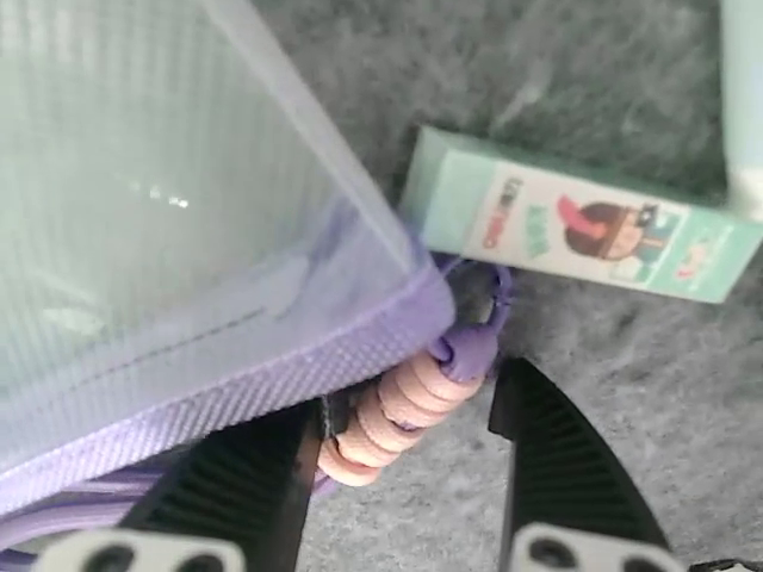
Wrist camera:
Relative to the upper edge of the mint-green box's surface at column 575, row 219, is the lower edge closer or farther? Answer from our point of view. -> farther
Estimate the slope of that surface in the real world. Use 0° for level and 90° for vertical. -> 5 deg
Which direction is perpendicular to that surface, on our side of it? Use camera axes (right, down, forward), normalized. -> [0.06, 0.49, -0.87]
